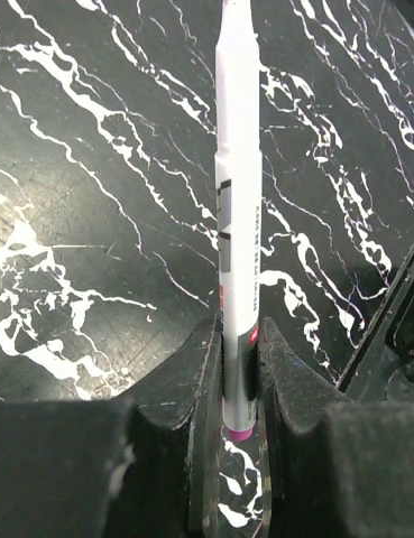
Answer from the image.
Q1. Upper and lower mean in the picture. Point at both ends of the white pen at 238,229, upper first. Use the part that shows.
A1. 238,0 and 238,439

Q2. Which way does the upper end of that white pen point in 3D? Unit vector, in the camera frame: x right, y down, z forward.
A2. [-0.04, -0.84, -0.54]

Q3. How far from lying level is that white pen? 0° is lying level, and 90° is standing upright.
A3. 36°.

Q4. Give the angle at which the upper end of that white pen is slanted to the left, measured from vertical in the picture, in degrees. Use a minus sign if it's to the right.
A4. 0

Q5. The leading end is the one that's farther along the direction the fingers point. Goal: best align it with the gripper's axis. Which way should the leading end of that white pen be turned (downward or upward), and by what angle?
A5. Turn it down by 74°.

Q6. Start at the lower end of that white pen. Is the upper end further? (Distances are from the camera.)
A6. No.

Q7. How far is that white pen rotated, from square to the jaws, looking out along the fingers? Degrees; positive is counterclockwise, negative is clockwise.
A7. -1

